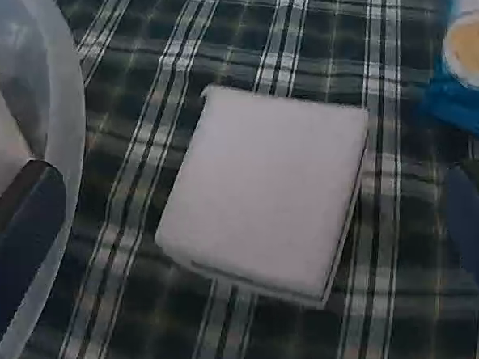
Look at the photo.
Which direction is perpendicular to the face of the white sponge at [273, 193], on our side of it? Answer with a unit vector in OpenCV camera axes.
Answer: [-0.16, -0.37, -0.92]
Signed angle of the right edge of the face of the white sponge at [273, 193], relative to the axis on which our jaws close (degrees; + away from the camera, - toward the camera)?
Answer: -8
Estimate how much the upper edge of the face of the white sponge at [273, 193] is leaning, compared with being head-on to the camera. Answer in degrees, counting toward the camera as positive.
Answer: -20
